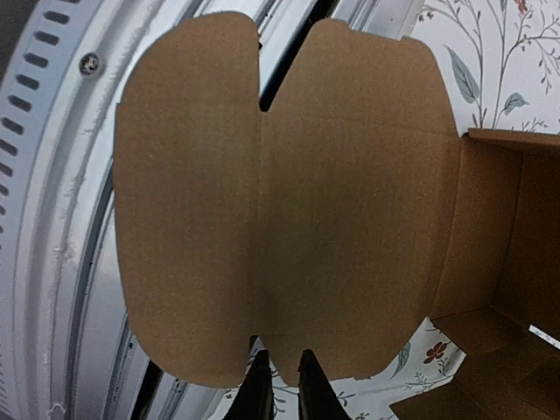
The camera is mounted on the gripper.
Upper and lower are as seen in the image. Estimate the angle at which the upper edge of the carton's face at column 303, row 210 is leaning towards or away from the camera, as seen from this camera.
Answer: towards the camera by 13 degrees
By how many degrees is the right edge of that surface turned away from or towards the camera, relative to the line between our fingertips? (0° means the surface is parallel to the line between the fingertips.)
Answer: away from the camera by 9 degrees
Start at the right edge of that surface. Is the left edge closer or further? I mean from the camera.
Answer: closer
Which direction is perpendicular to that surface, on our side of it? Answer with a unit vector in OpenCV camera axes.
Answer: (0.16, 0.21, -0.96)
